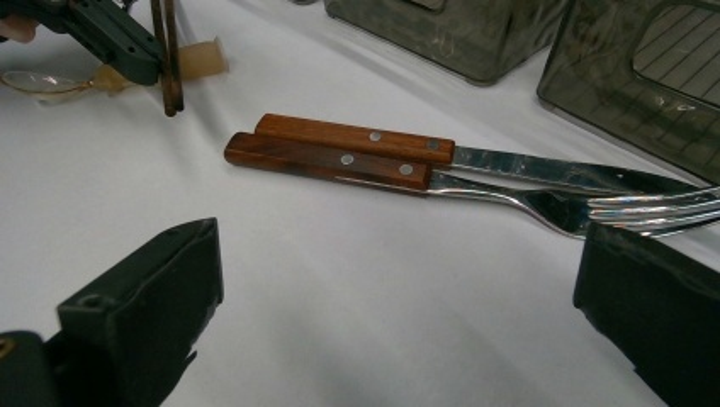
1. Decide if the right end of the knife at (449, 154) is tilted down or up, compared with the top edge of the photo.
down
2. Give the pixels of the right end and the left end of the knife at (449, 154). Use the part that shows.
(694, 194) and (256, 123)
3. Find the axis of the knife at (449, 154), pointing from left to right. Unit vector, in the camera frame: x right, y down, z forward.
x=0.97, y=0.19, z=-0.17
